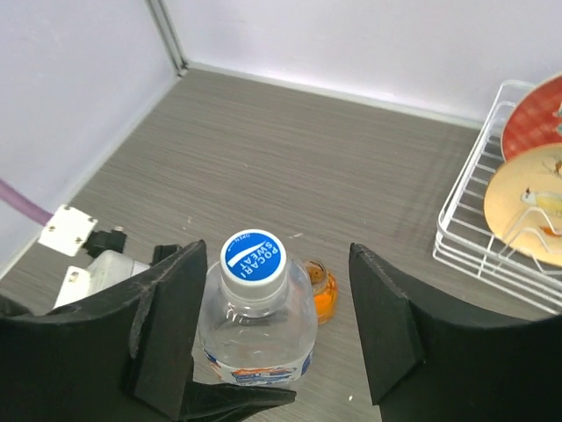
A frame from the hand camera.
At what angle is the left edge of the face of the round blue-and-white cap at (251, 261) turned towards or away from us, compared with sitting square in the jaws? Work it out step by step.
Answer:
Normal (right, down, forward): (0.07, -0.59, -0.81)
Line between the fingertips: (1.00, 0.01, 0.00)
Result: Towards by 4°
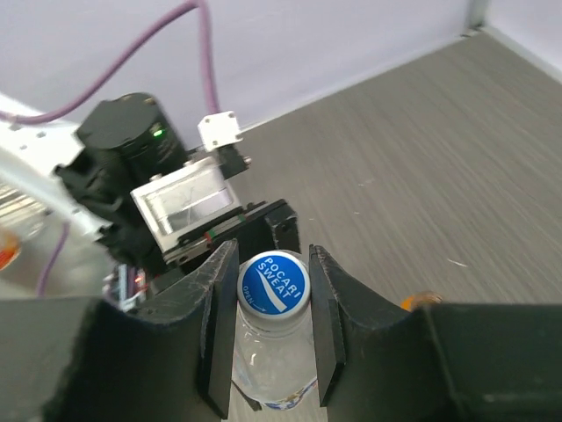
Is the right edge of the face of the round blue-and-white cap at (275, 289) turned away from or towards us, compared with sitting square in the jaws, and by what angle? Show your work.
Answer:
Normal (right, down, forward): (-0.01, -0.34, -0.94)
Line between the fingertips: (1.00, 0.01, 0.00)
Result: 0°
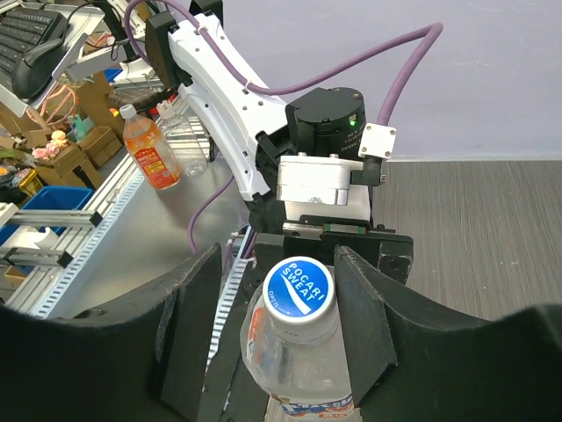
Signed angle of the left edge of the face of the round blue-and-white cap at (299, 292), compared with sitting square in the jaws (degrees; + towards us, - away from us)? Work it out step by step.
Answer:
Normal (right, down, forward): (-0.20, -0.56, -0.81)
Line between the fingertips: (1.00, 0.01, 0.00)
Result: -11
